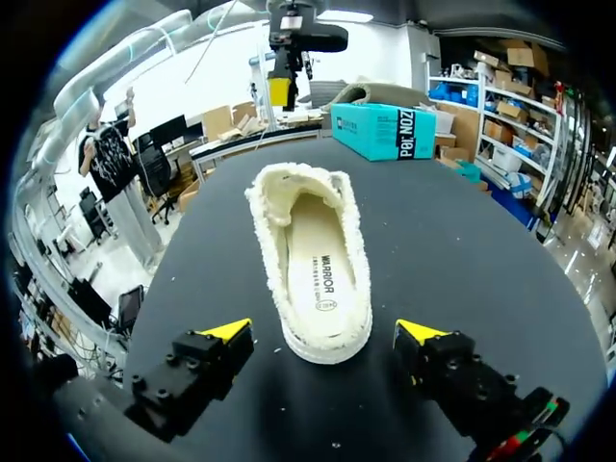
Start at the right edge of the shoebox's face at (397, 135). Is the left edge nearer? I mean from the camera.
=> yes
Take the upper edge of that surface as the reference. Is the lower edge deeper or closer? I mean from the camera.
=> deeper
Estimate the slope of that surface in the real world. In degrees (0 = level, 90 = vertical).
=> 89 deg
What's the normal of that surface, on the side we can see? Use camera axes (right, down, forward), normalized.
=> x=0.19, y=0.58, z=-0.79
